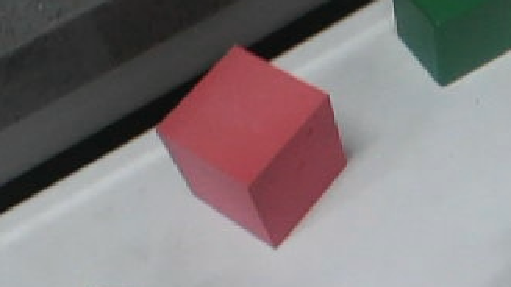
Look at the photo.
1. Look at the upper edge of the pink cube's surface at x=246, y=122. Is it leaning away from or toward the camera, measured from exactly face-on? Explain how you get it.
Normal (right, down, forward): [-0.25, -0.52, -0.82]
Result: Away
